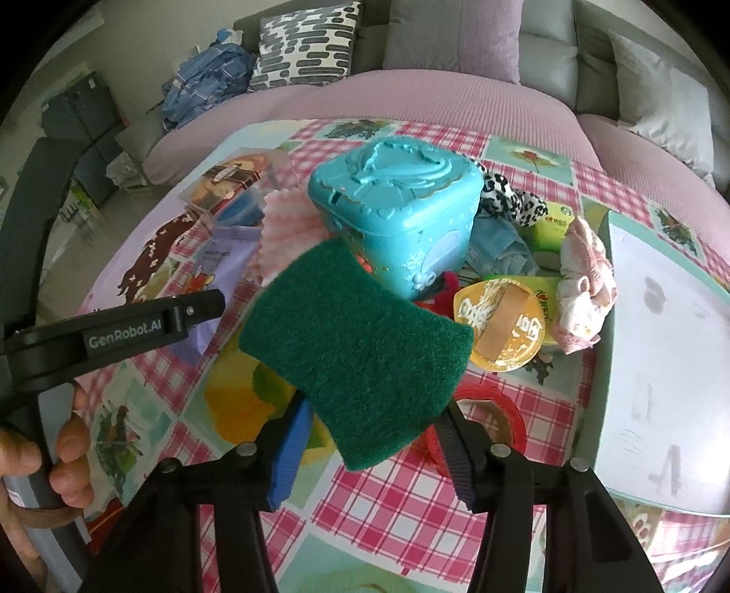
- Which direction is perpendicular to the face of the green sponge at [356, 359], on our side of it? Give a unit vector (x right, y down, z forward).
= [-0.21, -0.43, -0.88]
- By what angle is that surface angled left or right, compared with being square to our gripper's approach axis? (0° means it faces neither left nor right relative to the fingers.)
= Left by 14 degrees
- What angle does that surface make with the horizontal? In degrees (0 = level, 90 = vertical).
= 9 degrees
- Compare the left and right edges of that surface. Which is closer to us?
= Right
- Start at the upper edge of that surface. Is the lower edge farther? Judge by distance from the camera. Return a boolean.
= False
